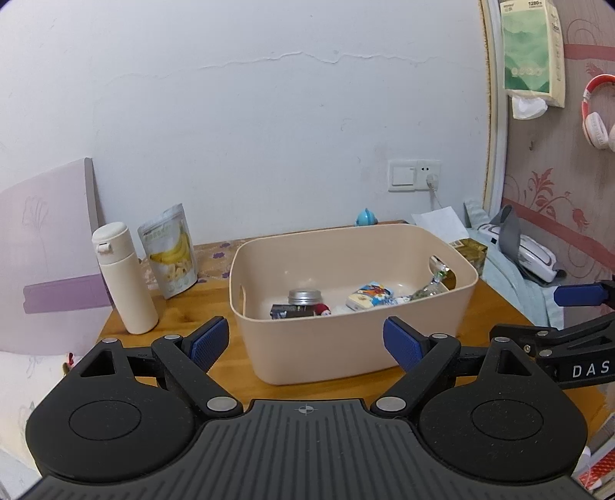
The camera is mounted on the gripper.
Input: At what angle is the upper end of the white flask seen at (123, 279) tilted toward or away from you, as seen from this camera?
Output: 26 degrees toward me.
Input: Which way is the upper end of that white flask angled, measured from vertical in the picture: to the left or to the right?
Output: To the left.
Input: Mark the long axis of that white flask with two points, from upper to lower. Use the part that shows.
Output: (104, 225) and (146, 331)
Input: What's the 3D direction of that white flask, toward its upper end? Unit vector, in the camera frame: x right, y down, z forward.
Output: [-0.05, -0.88, -0.46]
